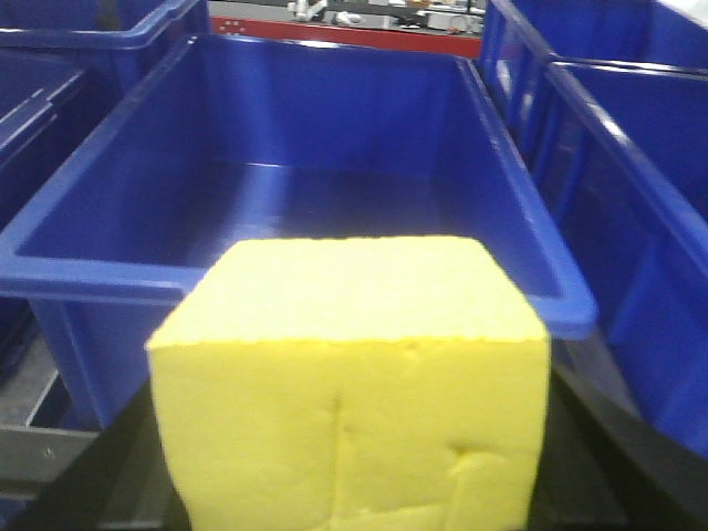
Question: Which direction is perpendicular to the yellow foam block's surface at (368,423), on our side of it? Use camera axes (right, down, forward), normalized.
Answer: [0.04, 0.42, -0.90]

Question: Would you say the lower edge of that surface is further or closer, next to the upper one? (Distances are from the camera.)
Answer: further

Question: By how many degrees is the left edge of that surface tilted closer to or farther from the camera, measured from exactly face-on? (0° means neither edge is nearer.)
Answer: closer to the camera by 5 deg

